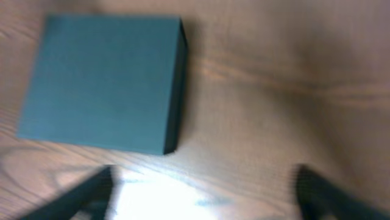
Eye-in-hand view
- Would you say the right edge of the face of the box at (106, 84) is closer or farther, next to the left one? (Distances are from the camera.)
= Closer
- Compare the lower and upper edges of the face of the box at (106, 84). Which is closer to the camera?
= Lower
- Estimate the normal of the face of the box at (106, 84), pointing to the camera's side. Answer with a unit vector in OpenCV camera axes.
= (-0.09, -0.16, -0.98)
